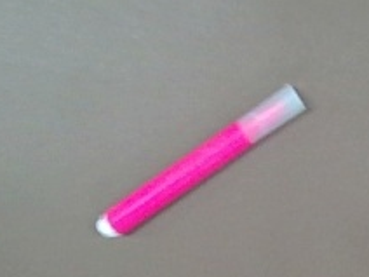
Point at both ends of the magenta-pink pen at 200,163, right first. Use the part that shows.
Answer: 297,92 and 101,234
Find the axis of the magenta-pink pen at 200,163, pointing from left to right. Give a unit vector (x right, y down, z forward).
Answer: (0.80, -0.59, -0.14)
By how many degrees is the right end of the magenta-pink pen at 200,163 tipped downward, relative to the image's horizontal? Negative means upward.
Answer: -36
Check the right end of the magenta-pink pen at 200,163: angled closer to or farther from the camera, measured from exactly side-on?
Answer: closer
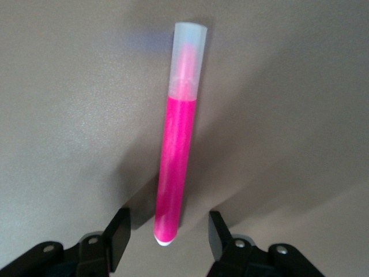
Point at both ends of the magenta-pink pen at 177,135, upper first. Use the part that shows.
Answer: 190,22 and 165,245
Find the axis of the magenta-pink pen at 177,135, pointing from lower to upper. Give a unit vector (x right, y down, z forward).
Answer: (0.11, -0.94, -0.32)
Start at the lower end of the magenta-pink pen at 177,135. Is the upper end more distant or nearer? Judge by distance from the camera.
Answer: nearer
